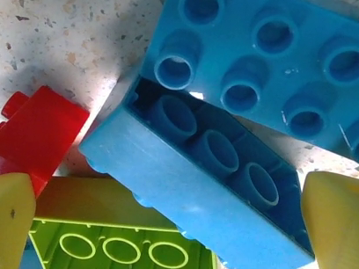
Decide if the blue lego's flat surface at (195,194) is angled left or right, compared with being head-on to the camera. left
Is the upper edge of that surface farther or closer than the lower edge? closer
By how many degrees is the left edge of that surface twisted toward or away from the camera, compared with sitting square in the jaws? away from the camera by 12 degrees
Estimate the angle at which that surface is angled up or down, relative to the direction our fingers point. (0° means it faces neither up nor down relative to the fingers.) down by 3 degrees
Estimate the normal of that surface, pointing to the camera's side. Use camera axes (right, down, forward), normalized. [-0.17, 0.65, -0.74]
